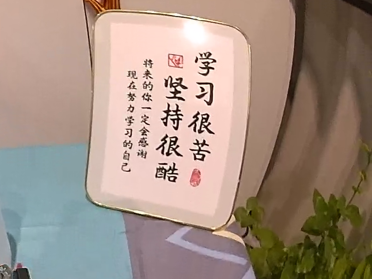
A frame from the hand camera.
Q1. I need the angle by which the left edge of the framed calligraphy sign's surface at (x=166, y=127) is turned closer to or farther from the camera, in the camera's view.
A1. 1 degree closer

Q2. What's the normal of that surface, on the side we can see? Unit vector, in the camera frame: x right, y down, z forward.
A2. x=0.09, y=0.08, z=-0.99

